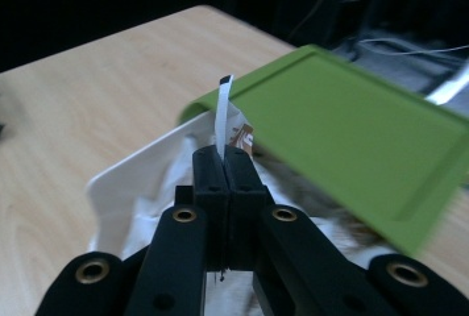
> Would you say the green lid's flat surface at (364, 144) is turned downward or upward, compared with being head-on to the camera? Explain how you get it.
Normal (right, down, forward): [0.14, -0.67, -0.73]
Result: up
